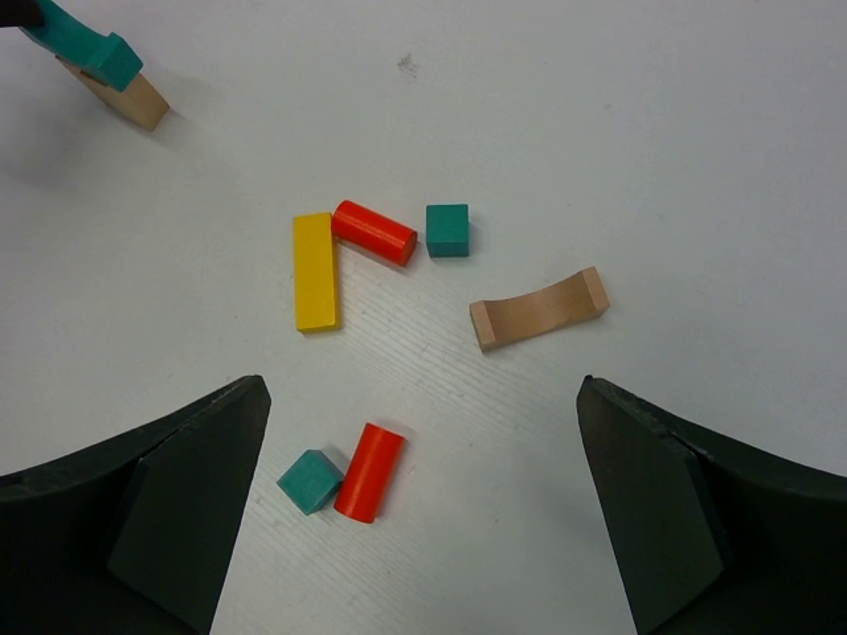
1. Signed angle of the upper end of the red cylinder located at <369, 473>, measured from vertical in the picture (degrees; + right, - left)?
22
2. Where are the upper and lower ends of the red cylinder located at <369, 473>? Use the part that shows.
<386, 429> and <351, 518>
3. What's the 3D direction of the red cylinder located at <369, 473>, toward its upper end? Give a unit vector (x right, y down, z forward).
[0.36, -0.91, 0.21]
